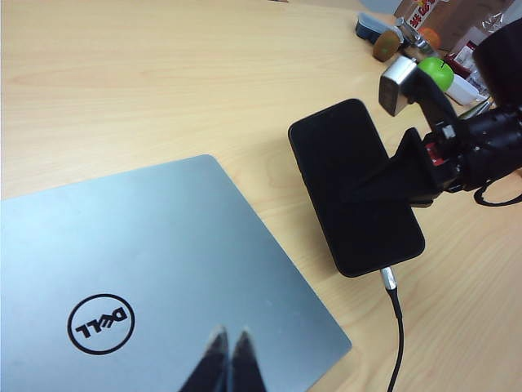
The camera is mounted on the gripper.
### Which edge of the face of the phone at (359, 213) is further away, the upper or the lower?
The upper edge

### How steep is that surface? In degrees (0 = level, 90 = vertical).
50°

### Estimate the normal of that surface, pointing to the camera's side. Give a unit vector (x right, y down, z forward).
(-0.31, -0.21, -0.93)

